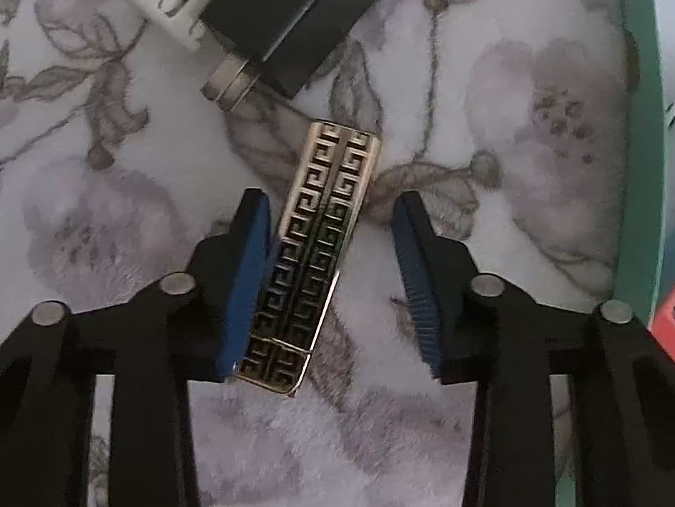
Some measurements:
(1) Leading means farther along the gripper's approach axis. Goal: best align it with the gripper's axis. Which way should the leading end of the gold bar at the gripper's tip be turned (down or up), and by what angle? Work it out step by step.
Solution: Ends: upper (343, 126); lower (269, 390)
Axis, lower to upper (right, down, forward): (0.25, -0.97, -0.05)
Fingers: (-0.02, -0.60, 0.80)
Result: turn it 57° down
